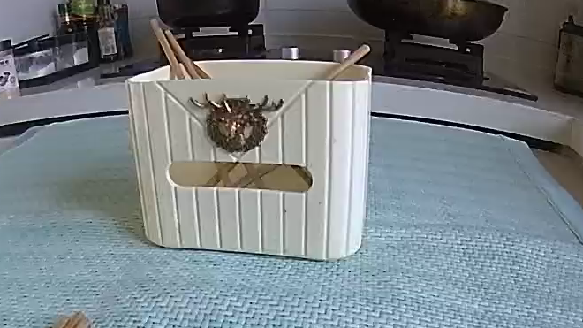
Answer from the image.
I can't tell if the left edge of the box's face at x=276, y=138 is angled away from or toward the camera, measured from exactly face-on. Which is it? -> Away
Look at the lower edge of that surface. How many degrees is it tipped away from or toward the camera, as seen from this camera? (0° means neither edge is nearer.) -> 14° away
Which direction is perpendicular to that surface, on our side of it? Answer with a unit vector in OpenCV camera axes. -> x=-0.16, y=0.29, z=-0.94
